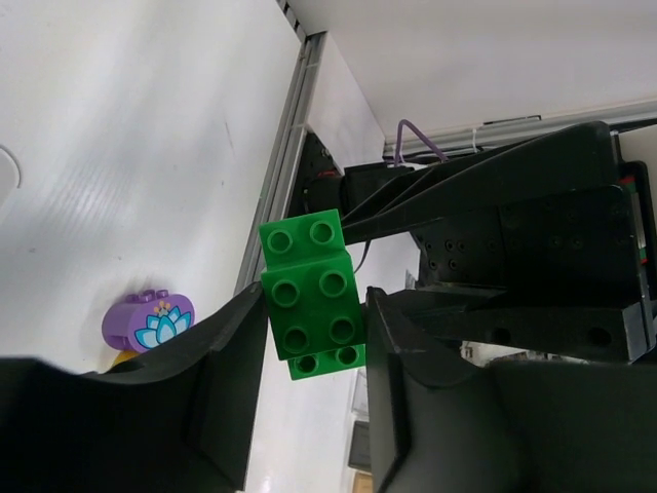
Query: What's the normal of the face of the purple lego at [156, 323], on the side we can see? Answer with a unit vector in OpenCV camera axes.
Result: (0.87, -0.06, -0.49)
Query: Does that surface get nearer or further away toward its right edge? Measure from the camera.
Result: further away
